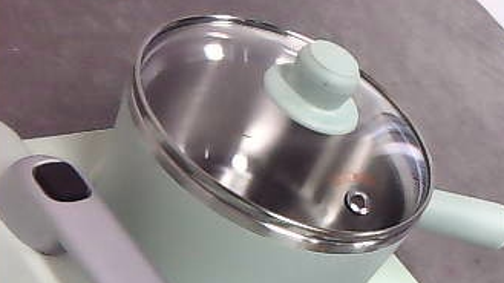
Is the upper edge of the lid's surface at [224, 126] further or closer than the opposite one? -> Further.
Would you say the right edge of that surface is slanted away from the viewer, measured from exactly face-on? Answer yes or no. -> Yes.
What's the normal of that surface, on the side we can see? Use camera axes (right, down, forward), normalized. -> (0.36, -0.65, -0.66)
